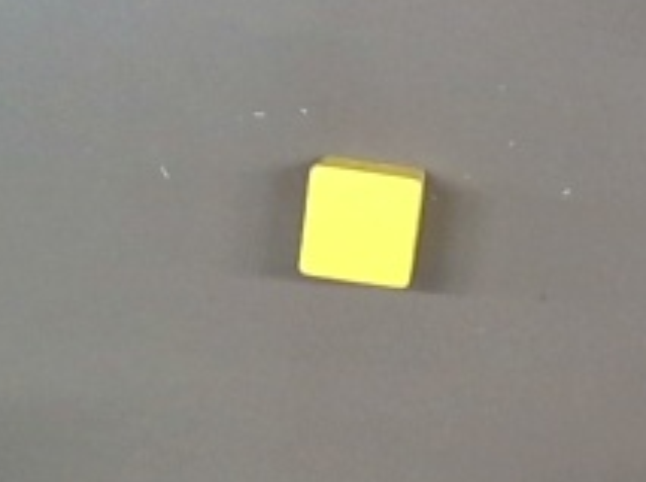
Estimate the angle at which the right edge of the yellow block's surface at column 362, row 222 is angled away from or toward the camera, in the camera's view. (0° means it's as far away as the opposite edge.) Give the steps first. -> Normal (right, down, forward): (-0.12, 0.14, -0.98)
Result: 5° toward.
